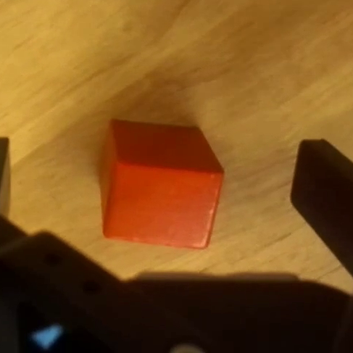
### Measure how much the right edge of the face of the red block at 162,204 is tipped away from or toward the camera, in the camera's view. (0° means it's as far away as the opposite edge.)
8 degrees away

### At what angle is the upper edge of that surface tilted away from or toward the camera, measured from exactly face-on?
30 degrees toward

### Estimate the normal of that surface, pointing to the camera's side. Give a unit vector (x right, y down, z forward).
[0.15, 0.46, -0.88]

